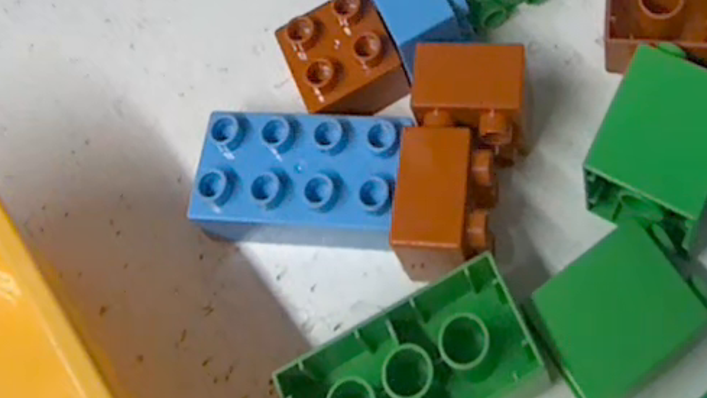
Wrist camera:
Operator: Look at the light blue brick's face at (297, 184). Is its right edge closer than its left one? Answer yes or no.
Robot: yes
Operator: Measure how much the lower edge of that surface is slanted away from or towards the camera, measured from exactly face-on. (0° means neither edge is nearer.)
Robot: towards the camera by 22 degrees
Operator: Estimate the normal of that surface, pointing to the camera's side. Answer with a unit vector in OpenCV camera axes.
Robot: (-0.24, -0.35, -0.91)
